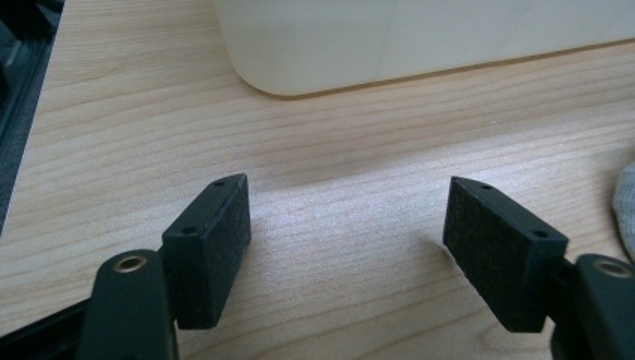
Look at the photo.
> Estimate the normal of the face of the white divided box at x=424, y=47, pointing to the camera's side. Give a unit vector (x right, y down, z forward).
(0.25, 0.87, -0.43)
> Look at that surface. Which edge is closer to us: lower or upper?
Upper.
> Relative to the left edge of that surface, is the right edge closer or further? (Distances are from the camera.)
Further.
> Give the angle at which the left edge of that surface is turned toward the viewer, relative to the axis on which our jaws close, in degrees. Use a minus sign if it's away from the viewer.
15
